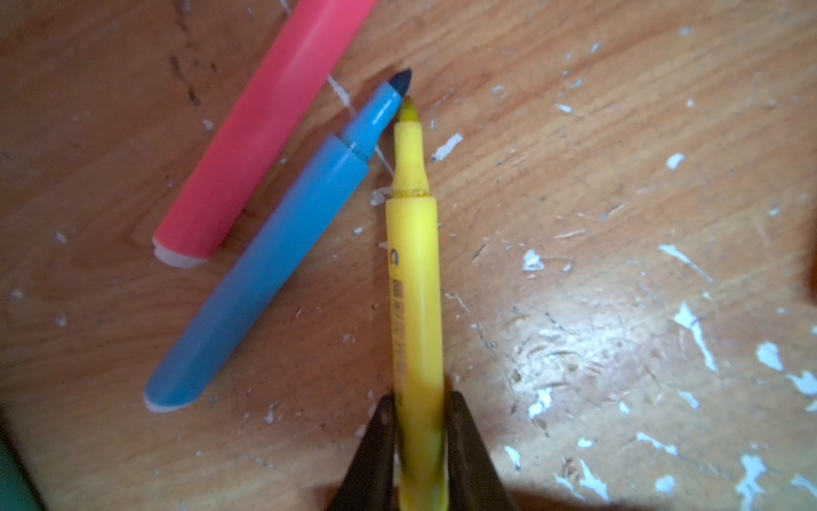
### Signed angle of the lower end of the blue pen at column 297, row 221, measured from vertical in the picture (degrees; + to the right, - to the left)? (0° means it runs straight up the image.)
-37

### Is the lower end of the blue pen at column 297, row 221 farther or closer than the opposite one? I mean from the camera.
Farther

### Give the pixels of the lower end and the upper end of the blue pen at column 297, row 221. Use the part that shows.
column 153, row 411 and column 411, row 70

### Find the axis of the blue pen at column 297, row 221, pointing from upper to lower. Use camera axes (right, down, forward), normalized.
[-0.65, 0.75, 0.13]

